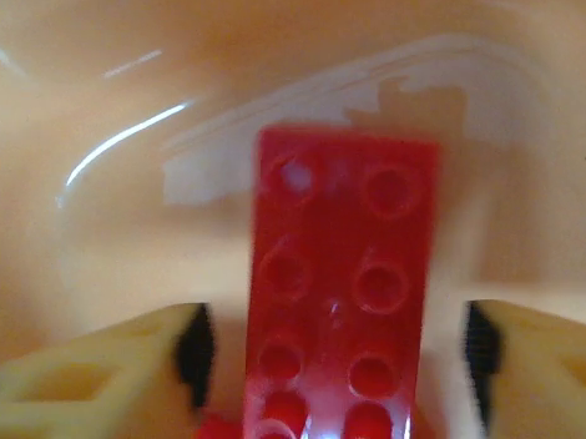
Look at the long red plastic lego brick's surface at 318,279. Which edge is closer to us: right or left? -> the right edge
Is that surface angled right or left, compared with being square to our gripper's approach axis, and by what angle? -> 8° left
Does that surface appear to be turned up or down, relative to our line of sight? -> down
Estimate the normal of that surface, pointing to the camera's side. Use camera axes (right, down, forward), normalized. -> (-0.20, 0.21, -0.96)
